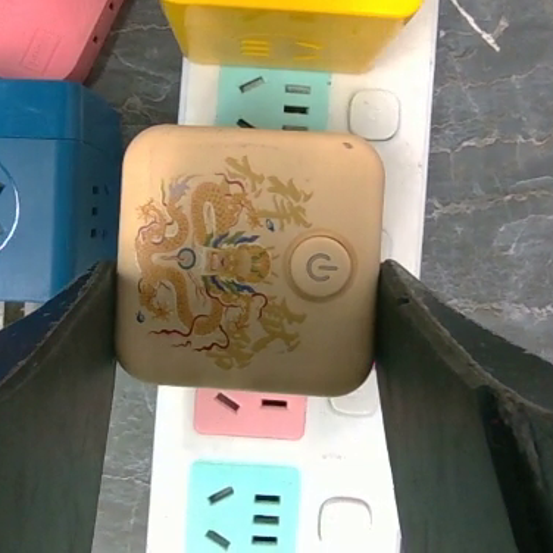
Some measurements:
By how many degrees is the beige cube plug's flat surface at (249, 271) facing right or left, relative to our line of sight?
3 degrees left
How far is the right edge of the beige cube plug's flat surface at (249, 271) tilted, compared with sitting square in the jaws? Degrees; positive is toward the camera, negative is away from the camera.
2
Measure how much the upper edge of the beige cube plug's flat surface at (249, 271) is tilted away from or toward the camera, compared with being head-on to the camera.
5 degrees toward the camera
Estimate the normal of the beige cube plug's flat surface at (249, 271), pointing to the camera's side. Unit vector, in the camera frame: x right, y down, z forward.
x=0.00, y=0.09, z=-1.00
